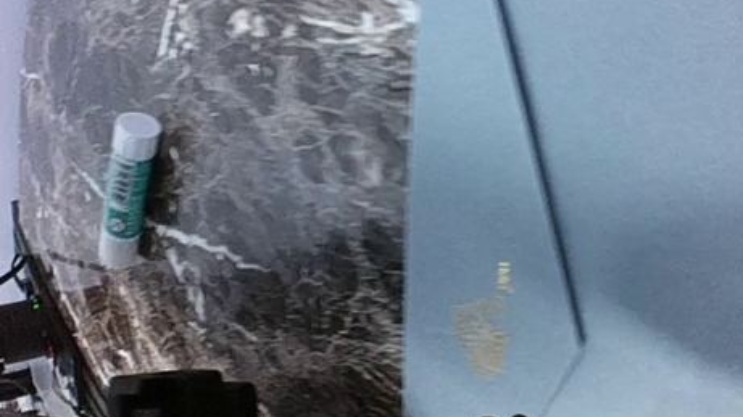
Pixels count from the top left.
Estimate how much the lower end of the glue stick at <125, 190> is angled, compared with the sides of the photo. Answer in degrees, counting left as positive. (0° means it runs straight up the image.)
8
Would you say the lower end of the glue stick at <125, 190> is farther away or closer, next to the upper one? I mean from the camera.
farther away
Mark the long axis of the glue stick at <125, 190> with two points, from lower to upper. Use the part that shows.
<116, 268> and <139, 112>
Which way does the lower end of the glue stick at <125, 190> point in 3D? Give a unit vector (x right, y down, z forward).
x=-0.35, y=0.80, z=0.48
